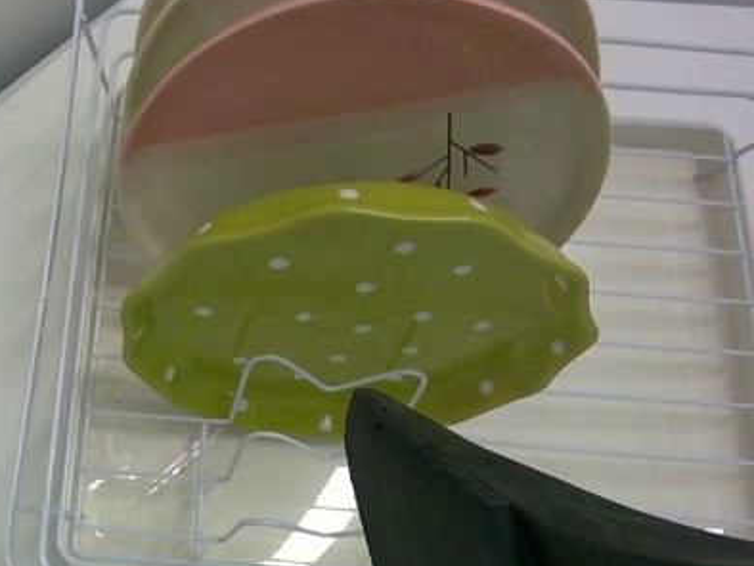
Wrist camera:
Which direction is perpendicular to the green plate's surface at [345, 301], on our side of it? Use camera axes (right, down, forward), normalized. (0.09, 0.86, -0.50)
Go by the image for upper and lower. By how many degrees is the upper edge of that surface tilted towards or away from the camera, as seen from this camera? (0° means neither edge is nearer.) 61 deg towards.
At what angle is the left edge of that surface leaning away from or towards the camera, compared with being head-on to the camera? 8 deg towards.
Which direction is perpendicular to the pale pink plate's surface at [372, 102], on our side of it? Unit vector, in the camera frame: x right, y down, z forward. (0.08, 0.81, -0.57)
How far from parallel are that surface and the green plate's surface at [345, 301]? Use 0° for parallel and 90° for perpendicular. 5 deg.
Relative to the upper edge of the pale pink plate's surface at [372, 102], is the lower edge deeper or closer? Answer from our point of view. Deeper.
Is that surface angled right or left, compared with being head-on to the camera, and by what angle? 7 deg right.
